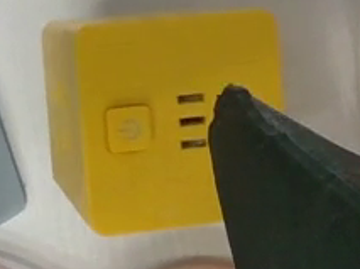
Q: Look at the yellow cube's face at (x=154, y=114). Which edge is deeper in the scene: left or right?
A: The right edge.
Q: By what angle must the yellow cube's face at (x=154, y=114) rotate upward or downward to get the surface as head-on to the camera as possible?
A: Turn it upward by 10 degrees.
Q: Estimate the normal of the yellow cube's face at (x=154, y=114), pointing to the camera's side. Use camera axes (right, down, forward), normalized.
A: x=0.28, y=0.20, z=-0.94
